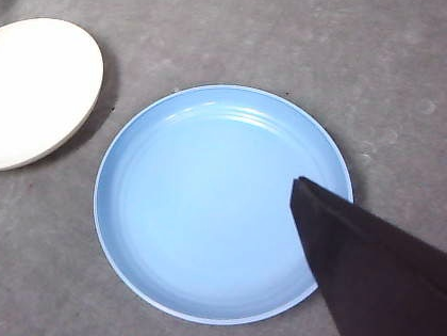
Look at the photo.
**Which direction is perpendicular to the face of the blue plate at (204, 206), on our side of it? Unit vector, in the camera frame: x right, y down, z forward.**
[-0.02, -0.45, -0.89]

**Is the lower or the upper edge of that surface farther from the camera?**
the upper edge

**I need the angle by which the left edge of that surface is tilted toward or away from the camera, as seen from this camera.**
3° away from the camera

